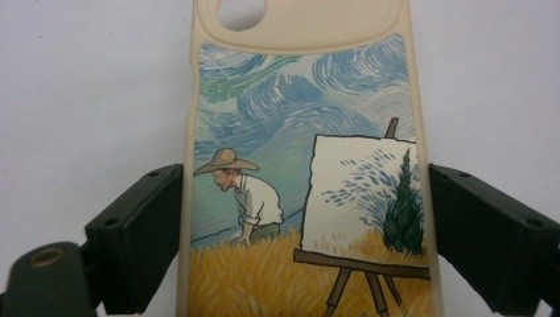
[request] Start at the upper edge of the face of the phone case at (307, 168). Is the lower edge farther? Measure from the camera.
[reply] Nope
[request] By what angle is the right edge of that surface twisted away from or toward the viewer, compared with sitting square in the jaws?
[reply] 1° toward
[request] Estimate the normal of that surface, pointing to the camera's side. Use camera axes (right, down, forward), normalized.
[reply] [-0.02, -0.21, -0.98]
